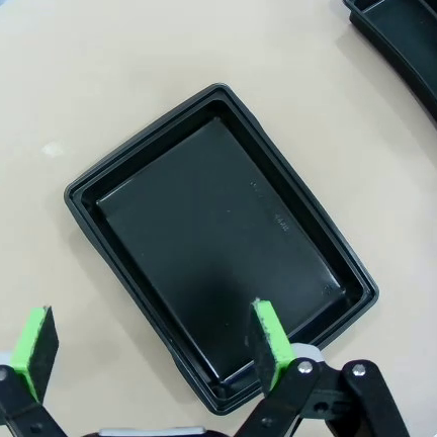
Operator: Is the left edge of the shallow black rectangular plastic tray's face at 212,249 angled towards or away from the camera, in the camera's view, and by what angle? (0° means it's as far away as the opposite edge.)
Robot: 3 degrees towards
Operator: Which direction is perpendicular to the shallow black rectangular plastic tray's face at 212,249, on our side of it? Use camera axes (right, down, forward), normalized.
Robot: x=0.06, y=-0.12, z=-0.99
